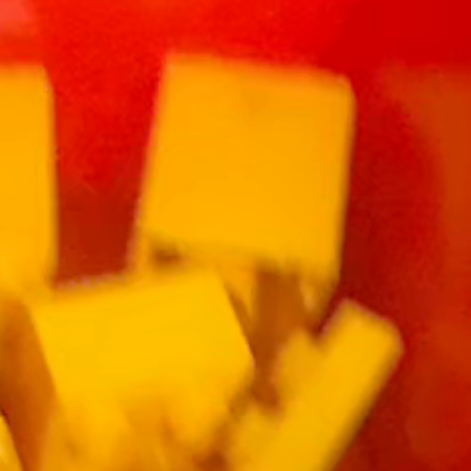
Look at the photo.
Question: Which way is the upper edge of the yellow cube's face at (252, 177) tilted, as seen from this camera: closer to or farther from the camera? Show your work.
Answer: Normal (right, down, forward): [0.20, -0.69, -0.70]
Result: Farther

